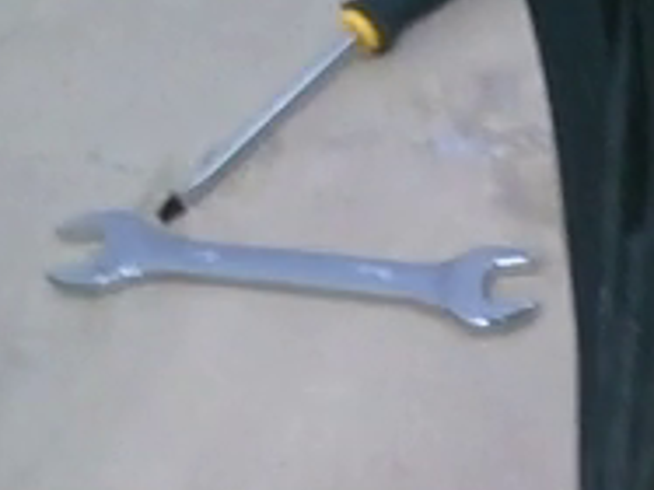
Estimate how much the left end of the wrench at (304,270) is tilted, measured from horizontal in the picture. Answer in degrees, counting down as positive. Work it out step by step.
Ends: left (52,240); right (537,298)
Result: -7
